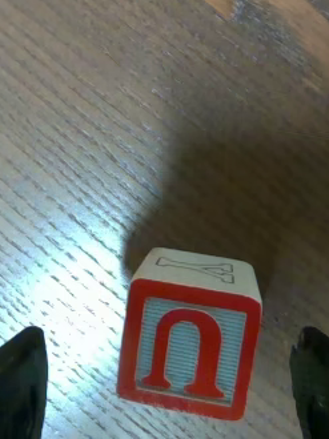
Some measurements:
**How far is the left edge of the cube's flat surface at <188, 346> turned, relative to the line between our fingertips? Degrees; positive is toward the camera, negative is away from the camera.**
-7

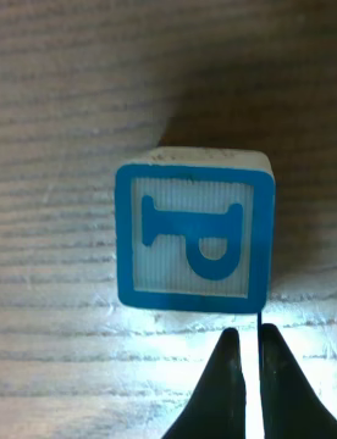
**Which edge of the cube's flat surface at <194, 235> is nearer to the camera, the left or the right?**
The right edge

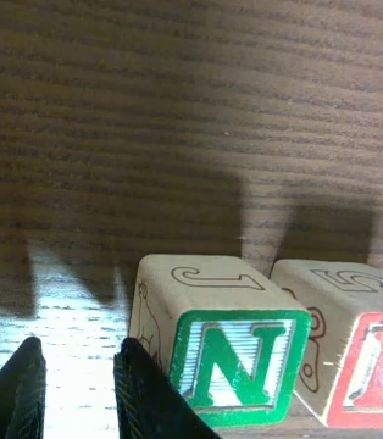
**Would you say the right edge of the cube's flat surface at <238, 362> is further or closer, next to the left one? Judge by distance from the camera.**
Further

